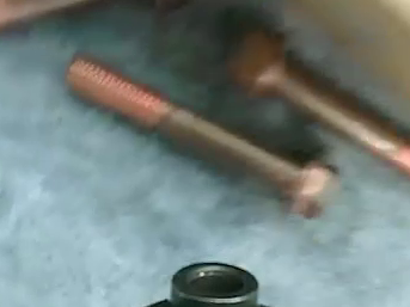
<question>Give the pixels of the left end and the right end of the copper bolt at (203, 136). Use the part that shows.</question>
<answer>(68, 70) and (329, 197)</answer>
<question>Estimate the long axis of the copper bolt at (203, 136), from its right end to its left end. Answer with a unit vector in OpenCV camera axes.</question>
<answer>x=-0.90, y=-0.43, z=0.10</answer>
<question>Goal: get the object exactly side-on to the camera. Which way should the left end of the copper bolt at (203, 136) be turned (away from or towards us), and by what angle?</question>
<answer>turn it 7 degrees towards us</answer>
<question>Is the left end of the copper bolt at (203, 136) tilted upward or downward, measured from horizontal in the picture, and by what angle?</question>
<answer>26 degrees up</answer>
